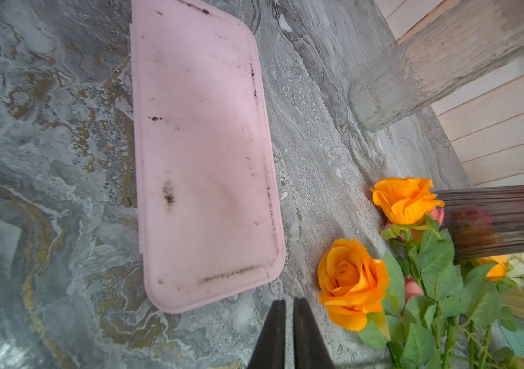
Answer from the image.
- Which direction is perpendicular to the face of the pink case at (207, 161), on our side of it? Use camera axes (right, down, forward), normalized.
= [0.51, -0.23, -0.83]
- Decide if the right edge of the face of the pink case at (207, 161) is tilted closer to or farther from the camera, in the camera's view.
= farther from the camera
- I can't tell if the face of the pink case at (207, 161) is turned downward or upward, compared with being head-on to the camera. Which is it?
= upward
